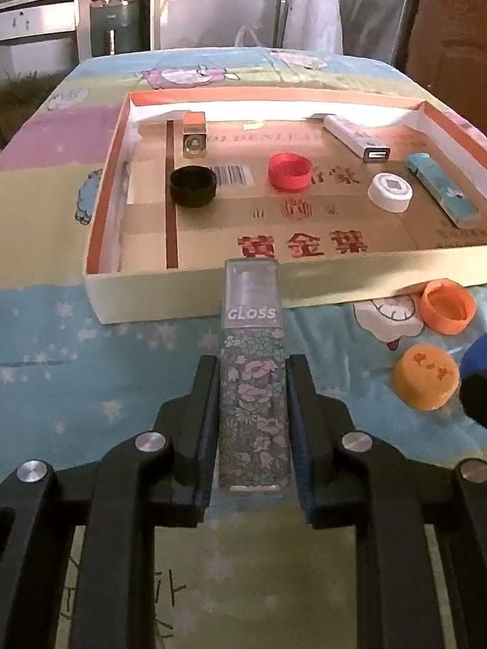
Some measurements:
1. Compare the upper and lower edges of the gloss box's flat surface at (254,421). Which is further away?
The upper edge
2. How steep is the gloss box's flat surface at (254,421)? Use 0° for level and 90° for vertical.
9 deg
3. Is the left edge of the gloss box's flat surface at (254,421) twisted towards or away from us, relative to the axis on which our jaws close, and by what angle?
0 deg
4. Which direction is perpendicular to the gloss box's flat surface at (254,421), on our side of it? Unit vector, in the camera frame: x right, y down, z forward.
x=-0.02, y=-0.48, z=-0.88
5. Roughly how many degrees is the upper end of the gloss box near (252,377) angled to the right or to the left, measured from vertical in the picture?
2 deg to the left
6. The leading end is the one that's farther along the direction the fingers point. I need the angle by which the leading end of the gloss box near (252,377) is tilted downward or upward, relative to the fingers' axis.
35 deg upward
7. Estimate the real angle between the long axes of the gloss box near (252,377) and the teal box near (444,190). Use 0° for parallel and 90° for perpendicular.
11 deg
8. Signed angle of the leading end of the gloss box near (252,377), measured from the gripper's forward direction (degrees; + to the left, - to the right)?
2
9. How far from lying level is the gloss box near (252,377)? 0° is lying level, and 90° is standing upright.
6 deg
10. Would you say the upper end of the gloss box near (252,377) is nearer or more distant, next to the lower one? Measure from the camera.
More distant
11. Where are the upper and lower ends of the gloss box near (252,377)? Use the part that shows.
(248,259) and (255,493)
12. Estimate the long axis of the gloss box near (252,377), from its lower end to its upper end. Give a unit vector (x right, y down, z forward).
x=-0.01, y=-0.86, z=0.51
